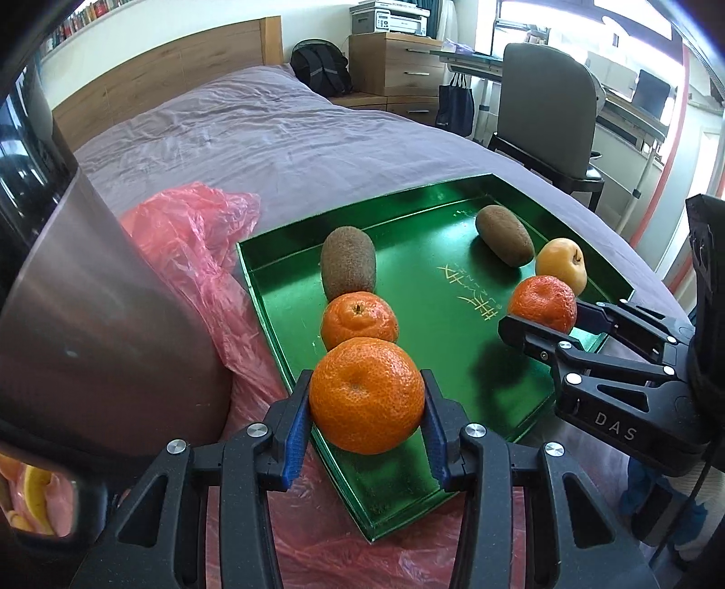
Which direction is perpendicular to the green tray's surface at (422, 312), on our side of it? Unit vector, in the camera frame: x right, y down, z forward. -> x=-0.02, y=-0.64, z=-0.77
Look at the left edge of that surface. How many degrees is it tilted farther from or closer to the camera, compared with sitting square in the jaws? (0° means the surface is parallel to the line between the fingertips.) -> Farther by 2°
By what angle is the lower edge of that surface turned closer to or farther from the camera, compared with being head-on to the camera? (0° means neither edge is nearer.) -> Closer by 37°
